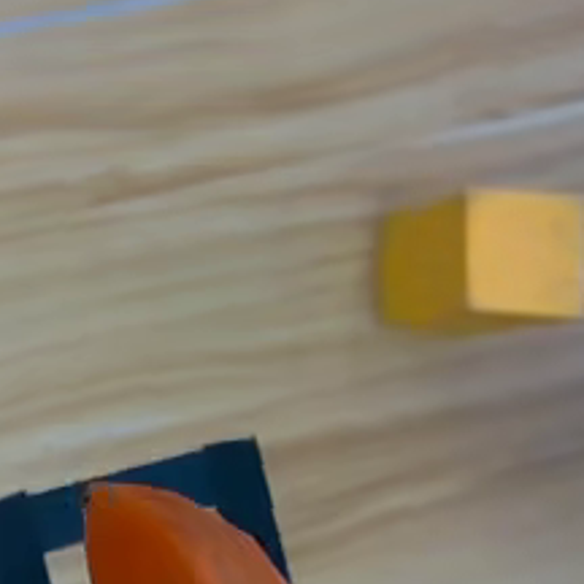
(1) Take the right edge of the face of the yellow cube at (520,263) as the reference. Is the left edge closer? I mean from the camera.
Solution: Yes.
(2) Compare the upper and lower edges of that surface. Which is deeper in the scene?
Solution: Upper.
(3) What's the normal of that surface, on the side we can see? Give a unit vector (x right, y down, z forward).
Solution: [0.55, -0.18, -0.81]
